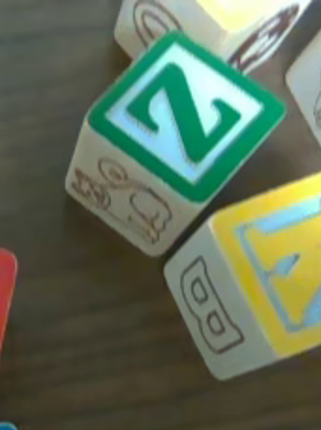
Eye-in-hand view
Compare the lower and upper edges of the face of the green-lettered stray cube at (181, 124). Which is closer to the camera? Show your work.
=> Normal (right, down, forward): [0.25, -0.39, -0.89]
Result: the lower edge
